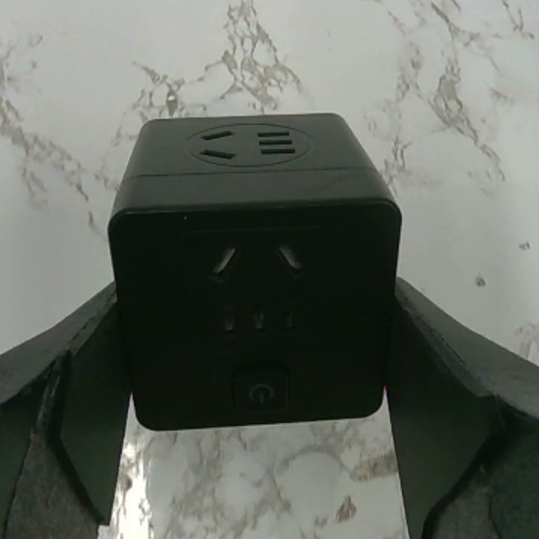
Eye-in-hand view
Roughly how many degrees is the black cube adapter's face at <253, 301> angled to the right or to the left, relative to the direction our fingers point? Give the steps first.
Normal (right, down, forward): x=0.07, y=0.49, z=-0.87
Fingers: x=0.00, y=-0.82, z=0.57
Result: 5 deg right
